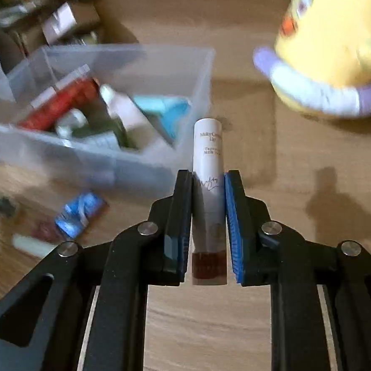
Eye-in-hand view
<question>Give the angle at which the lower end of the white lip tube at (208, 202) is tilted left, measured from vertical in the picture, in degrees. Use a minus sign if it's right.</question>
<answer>-1</answer>
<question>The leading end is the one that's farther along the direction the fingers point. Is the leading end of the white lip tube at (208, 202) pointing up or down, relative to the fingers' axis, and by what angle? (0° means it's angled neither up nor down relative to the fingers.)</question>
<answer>38 deg up</answer>
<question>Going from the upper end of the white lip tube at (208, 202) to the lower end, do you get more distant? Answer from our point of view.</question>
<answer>No</answer>
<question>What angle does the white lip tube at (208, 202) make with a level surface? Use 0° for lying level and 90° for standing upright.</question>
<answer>12 deg</answer>
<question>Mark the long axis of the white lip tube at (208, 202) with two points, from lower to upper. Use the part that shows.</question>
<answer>(210, 285) and (206, 117)</answer>
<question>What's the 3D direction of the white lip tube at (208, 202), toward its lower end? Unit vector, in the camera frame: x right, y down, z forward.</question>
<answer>x=-0.02, y=0.93, z=-0.37</answer>
